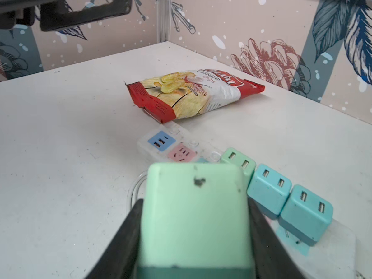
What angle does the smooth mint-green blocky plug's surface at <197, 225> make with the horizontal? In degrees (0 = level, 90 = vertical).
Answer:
28 deg.
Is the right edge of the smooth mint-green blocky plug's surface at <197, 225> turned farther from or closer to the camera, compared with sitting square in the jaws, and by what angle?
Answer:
Closer to the camera by 2 deg.
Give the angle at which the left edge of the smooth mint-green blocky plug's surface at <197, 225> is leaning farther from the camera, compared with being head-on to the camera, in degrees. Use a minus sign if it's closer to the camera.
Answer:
1
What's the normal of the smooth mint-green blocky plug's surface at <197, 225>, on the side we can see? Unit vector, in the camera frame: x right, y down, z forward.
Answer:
x=-0.06, y=-0.36, z=-0.93
